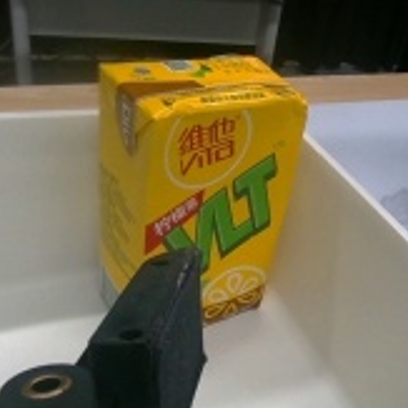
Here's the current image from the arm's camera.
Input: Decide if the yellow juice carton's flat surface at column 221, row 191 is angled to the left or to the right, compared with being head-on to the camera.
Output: To the right.
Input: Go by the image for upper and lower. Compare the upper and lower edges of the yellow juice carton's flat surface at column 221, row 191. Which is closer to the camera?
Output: The upper edge.
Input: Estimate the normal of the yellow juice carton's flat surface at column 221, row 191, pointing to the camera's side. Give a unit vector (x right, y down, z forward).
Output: x=0.48, y=0.52, z=-0.71
